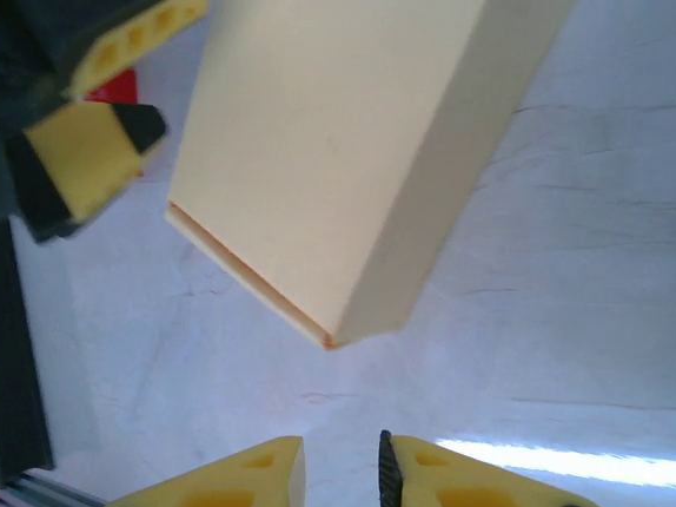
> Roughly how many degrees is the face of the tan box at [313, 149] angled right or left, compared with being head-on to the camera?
41° left
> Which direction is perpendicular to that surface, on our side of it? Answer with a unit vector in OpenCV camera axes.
[-0.61, 0.05, -0.79]
